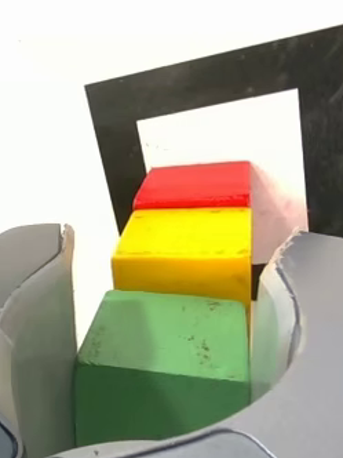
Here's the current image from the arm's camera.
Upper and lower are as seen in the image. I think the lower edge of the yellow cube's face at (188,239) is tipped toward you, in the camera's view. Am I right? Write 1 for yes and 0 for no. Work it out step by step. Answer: Normal (right, down, forward): [-0.05, -0.94, -0.34]
Result: 1
